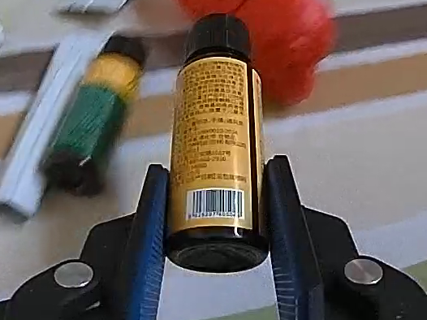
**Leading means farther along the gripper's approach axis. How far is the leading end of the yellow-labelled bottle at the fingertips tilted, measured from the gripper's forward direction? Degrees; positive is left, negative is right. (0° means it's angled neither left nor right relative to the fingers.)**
-1

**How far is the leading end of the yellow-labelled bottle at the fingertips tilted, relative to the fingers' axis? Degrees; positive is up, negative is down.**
31

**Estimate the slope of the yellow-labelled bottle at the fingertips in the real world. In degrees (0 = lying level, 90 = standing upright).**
5 deg

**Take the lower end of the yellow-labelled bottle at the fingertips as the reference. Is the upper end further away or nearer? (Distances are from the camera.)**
further away

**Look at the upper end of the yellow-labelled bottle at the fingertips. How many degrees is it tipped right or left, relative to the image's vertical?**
right by 1 deg

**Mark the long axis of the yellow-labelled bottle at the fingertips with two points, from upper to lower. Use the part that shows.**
(x=217, y=13) and (x=213, y=273)

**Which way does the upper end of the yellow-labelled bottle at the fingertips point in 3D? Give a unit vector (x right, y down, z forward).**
[0.02, -0.85, 0.52]

